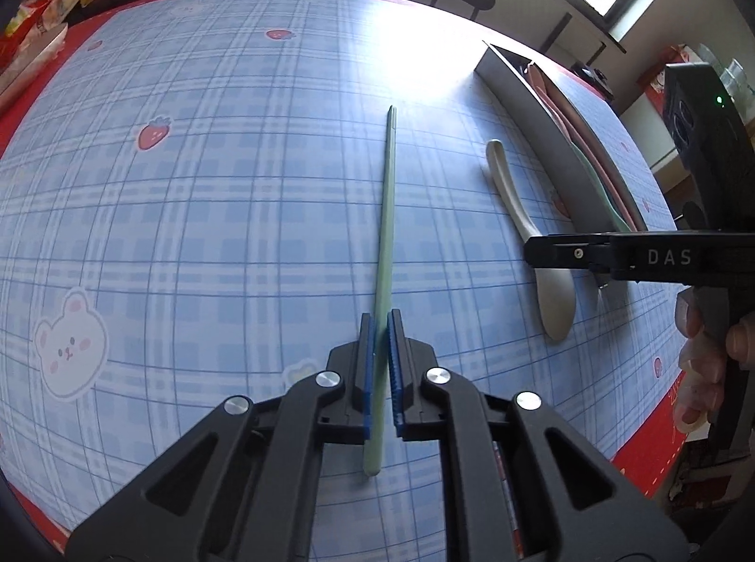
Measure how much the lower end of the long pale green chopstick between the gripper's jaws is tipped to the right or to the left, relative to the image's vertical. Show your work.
Ends: lower column 374, row 476; upper column 391, row 105
Result: Left by 3°.
